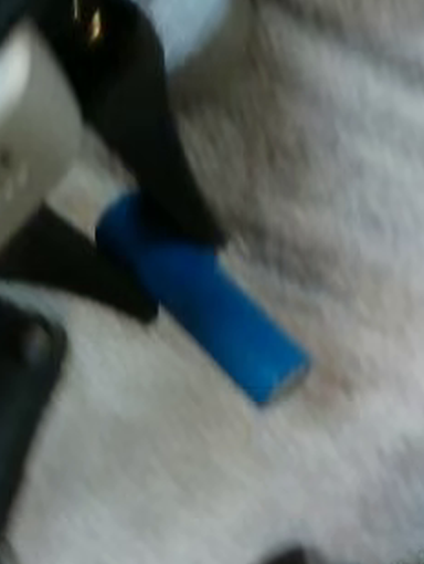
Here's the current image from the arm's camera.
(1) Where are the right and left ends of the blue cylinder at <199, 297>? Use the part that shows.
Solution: <292, 386> and <107, 209>
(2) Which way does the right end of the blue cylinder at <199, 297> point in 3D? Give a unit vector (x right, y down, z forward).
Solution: [0.67, 0.64, -0.36]
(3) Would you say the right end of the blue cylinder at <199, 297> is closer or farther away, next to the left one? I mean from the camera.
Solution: Closer.
